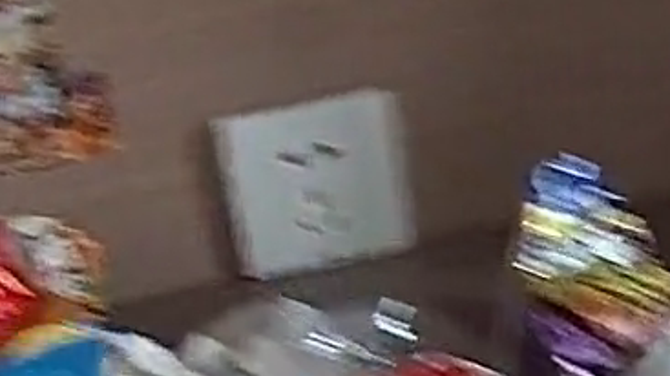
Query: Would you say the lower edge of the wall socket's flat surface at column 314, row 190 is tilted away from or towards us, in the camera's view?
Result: Away
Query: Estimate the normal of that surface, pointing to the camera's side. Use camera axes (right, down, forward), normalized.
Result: (0.02, 0.32, -0.95)
